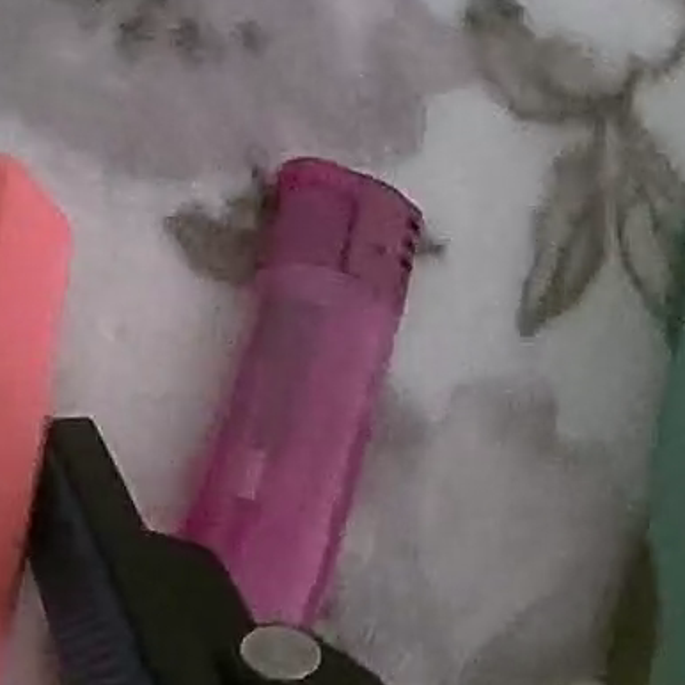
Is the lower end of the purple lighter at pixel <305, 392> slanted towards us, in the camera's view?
Yep
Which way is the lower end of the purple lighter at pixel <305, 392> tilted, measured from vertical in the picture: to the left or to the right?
Left
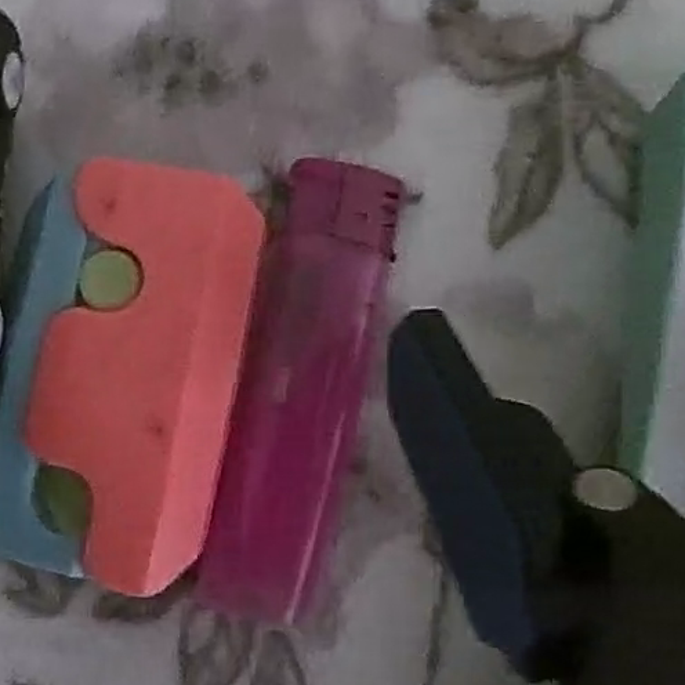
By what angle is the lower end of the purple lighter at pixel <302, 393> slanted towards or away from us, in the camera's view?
1° towards
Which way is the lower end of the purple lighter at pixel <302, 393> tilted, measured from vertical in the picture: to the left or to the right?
Left
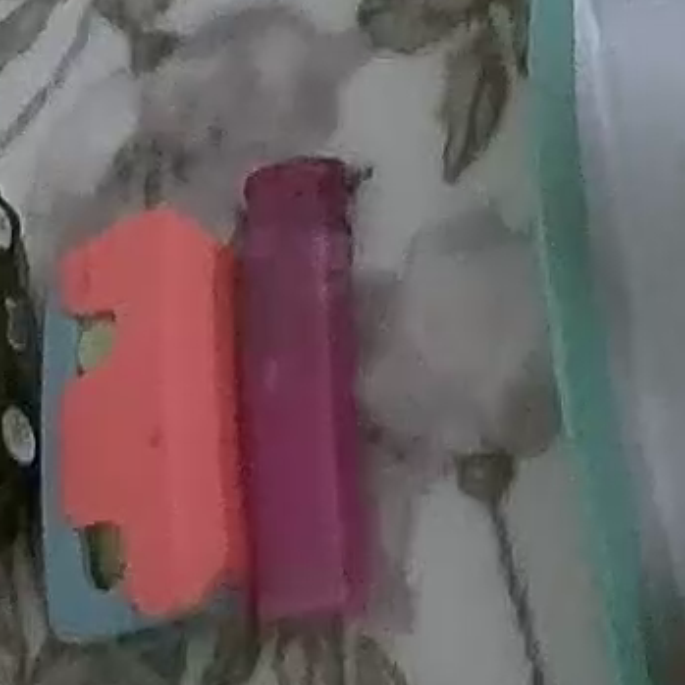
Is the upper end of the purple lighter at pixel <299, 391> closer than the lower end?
Nope
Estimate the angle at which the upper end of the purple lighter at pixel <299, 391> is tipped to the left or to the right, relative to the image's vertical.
3° left
